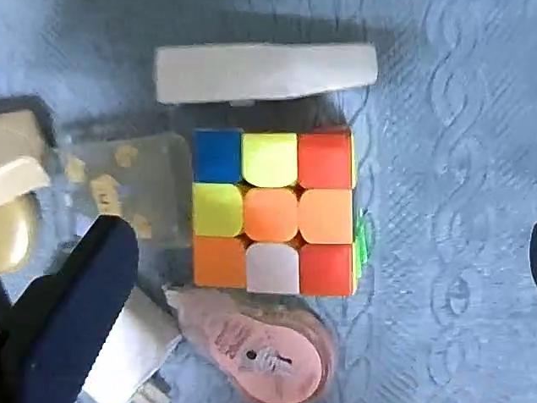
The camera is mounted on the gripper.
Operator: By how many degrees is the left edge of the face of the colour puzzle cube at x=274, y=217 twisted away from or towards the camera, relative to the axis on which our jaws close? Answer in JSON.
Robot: {"direction": "away", "degrees": 6}
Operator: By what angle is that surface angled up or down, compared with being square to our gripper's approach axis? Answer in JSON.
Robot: {"direction": "up", "degrees": 23}
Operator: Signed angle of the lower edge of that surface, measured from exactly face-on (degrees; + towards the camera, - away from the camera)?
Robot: -8
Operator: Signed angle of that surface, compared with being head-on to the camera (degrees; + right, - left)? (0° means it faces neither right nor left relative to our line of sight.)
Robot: -13
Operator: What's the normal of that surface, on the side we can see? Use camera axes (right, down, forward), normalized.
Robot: x=-0.23, y=0.10, z=-0.97
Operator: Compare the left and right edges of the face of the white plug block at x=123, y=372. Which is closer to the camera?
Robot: The right edge.
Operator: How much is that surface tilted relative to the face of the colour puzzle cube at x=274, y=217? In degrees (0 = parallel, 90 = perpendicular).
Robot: 1 degree.
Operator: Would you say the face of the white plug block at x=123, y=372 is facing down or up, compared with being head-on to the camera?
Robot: Down.
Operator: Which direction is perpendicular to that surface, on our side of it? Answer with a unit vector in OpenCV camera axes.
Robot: x=-0.20, y=0.10, z=-0.97
